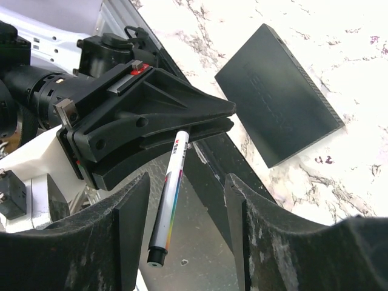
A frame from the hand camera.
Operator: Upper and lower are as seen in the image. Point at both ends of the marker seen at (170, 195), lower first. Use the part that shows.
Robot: (155, 267) and (183, 130)
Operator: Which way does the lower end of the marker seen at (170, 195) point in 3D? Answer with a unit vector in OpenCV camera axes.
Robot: x=-0.09, y=0.65, z=-0.75
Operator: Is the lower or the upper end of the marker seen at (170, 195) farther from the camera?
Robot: the upper end
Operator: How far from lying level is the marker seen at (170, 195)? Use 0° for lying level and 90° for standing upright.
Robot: 41 deg
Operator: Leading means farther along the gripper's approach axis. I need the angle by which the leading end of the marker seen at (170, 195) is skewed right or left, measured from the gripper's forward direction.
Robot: right by 5 deg
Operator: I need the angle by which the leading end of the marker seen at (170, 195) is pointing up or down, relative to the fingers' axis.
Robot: down by 8 deg
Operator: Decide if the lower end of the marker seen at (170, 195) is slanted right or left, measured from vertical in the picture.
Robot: left
